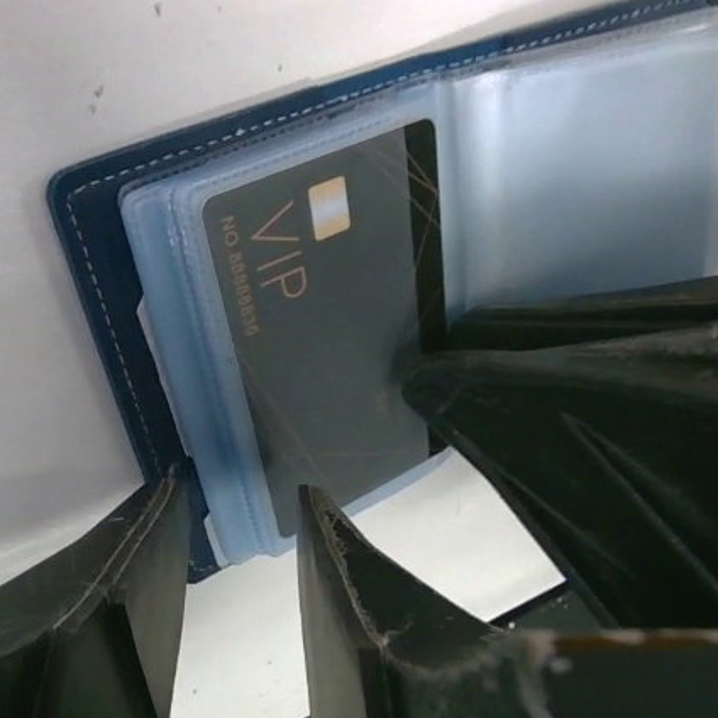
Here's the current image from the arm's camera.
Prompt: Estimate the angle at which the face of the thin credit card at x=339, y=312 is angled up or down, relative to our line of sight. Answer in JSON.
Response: {"direction": "down", "degrees": 20}

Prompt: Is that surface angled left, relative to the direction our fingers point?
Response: No.

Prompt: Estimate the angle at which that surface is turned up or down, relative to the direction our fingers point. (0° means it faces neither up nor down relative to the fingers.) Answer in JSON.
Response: {"direction": "up", "degrees": 24}

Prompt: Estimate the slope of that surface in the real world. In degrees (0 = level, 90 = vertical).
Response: 3 degrees.

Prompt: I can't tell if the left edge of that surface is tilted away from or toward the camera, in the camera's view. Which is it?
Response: Toward.

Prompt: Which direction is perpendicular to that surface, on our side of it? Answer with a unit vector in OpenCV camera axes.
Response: x=0.59, y=0.33, z=-0.73

